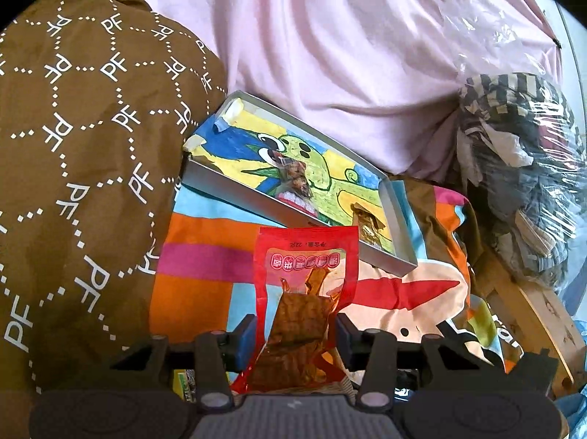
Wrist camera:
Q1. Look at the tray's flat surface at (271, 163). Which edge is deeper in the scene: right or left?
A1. Right

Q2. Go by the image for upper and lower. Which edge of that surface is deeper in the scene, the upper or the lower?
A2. Upper

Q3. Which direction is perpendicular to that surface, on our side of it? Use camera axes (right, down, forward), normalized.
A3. [0.50, -0.59, -0.63]

